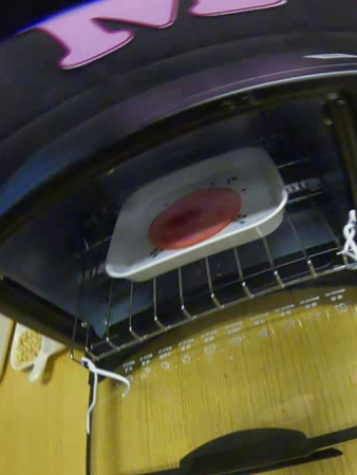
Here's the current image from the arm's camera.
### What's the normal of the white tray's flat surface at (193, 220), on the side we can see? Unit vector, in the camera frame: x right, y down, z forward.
(-0.49, -0.67, -0.56)

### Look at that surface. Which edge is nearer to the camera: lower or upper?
Lower

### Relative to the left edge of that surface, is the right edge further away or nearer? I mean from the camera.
Nearer

